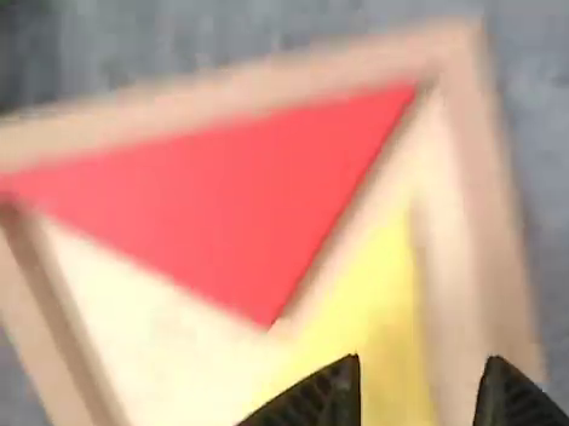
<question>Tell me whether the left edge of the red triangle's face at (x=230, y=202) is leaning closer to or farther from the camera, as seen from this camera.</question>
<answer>farther from the camera</answer>
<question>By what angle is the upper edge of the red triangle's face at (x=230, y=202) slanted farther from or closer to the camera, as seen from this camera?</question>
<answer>closer to the camera by 6 degrees</answer>
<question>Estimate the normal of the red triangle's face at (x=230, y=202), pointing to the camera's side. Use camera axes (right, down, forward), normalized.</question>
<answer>[-0.13, 0.11, -0.99]</answer>
